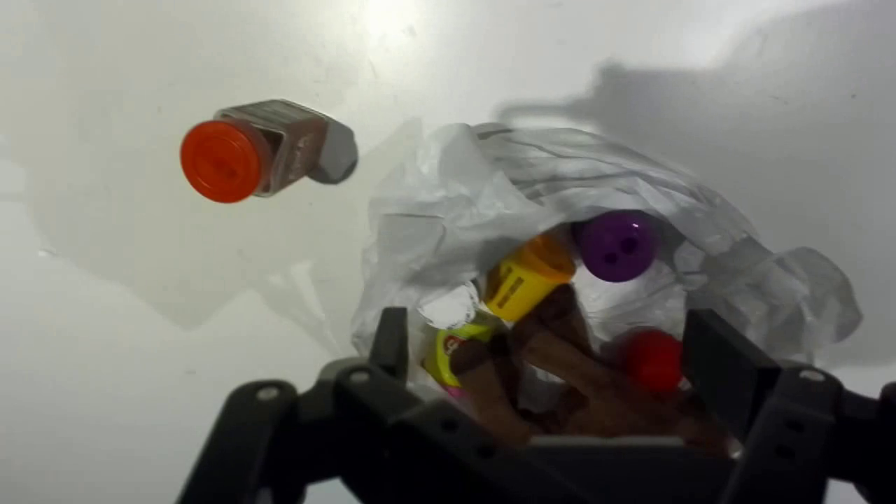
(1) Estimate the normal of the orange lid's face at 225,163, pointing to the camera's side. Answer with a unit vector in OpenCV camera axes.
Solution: (-0.12, 0.33, -0.94)
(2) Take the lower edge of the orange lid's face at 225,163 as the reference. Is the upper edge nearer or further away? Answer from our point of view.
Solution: Nearer
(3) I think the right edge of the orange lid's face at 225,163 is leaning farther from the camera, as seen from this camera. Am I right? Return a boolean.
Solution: False
